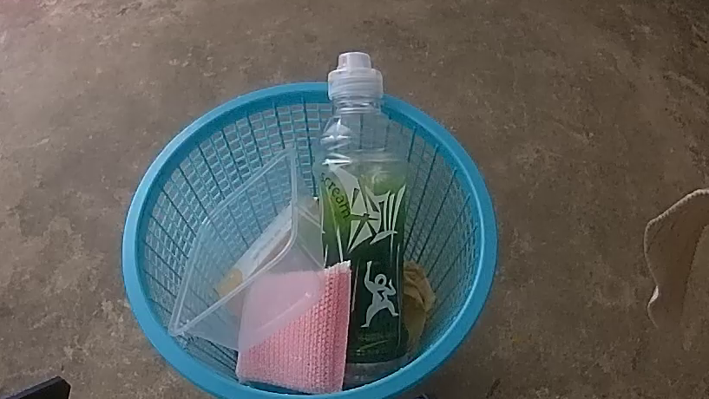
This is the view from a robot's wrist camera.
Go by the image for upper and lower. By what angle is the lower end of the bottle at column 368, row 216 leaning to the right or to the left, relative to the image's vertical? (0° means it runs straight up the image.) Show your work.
Ends: lower column 378, row 382; upper column 347, row 52
Result: To the right by 5°.
